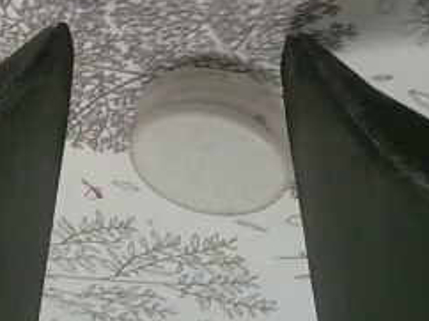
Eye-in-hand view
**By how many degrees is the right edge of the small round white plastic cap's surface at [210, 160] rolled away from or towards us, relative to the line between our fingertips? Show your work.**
Normal (right, down, forward): [-0.19, 0.75, -0.63]
Line between the fingertips: [1.00, 0.00, 0.04]
Result: towards by 13 degrees

